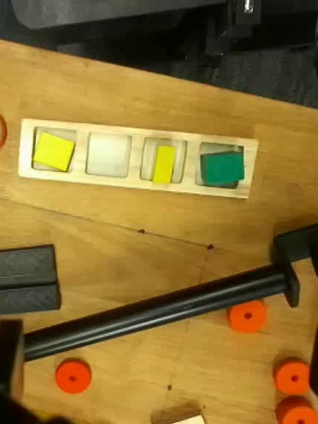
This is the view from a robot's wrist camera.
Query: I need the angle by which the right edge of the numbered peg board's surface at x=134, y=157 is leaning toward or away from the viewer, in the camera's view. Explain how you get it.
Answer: Normal (right, down, forward): [0.07, 0.13, -0.99]
Result: 2° away from the viewer
